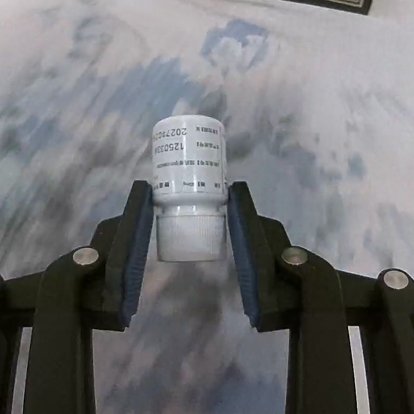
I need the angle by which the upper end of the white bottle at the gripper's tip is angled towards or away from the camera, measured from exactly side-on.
towards the camera by 7 degrees
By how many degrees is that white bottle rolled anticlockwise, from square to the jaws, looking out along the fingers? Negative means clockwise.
1
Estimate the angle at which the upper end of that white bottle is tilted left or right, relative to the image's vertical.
left by 1 degree
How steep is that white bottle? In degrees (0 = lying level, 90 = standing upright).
26 degrees
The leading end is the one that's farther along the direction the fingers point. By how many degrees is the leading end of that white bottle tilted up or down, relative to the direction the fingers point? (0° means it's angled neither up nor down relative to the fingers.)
up by 67 degrees
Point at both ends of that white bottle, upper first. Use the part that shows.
x=190, y=114 and x=193, y=262
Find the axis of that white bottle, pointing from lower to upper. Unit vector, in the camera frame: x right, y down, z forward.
[-0.02, -0.98, -0.18]
